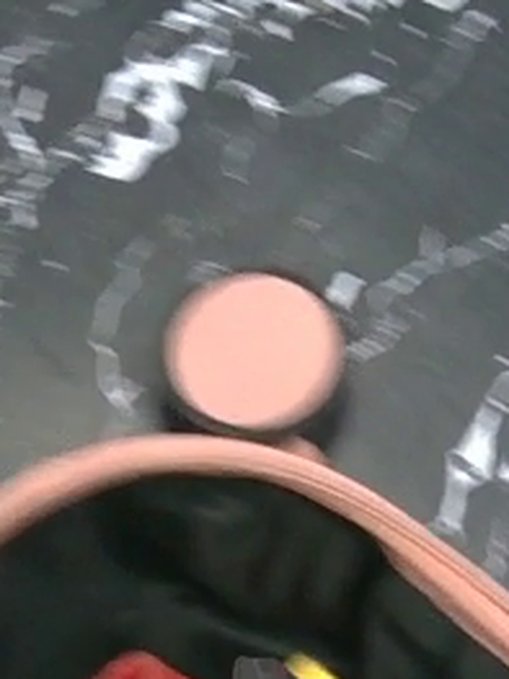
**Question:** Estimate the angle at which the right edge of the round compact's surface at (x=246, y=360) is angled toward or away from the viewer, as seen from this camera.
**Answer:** 6° toward

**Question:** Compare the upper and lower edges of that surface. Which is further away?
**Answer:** Upper

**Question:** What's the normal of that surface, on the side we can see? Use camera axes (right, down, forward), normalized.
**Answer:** x=-0.09, y=-0.37, z=-0.93

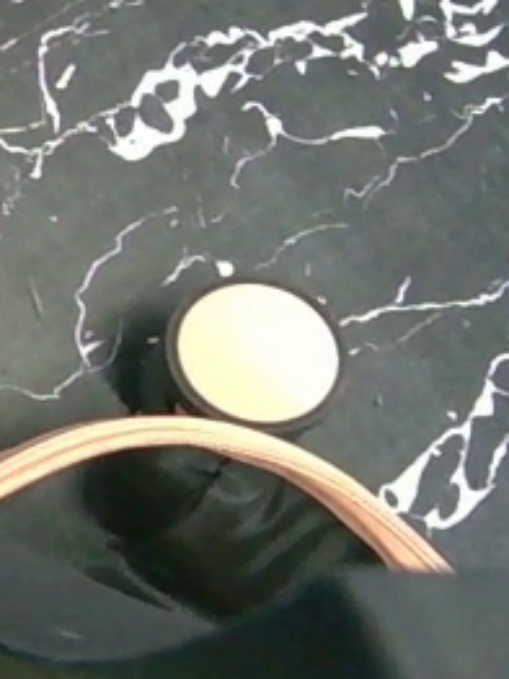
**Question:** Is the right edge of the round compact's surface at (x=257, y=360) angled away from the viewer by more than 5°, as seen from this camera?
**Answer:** Yep

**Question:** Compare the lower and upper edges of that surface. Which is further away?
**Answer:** Upper

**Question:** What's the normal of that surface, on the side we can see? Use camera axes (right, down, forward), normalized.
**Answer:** x=0.23, y=-0.32, z=-0.92

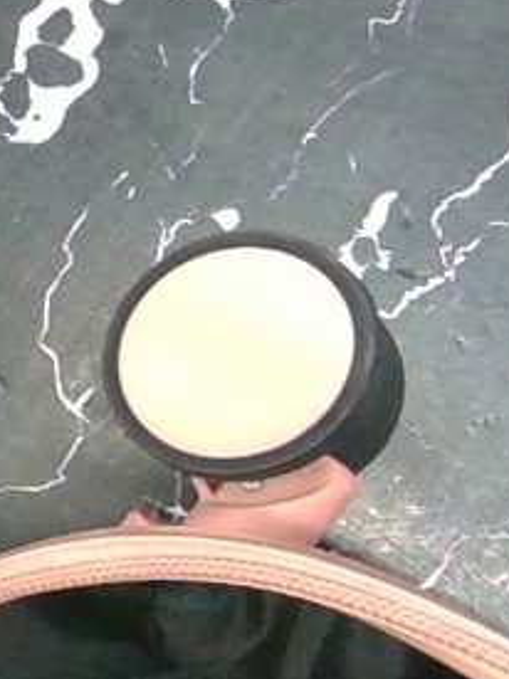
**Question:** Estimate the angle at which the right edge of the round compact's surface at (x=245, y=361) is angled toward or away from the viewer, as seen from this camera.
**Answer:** 12° toward

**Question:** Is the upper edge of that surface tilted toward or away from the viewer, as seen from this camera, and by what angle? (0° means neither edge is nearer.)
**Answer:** 11° away

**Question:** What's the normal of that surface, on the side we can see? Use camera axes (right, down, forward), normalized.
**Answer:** x=-0.20, y=-0.21, z=-0.96

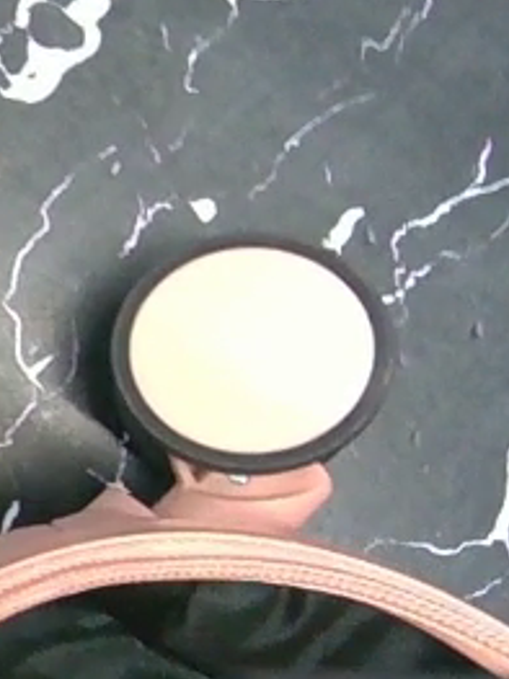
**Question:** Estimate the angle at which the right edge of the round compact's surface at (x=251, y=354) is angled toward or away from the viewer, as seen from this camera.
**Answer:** 4° away

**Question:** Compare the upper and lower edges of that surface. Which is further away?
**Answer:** Upper

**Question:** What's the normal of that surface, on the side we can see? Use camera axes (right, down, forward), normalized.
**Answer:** x=0.07, y=-0.19, z=-0.98

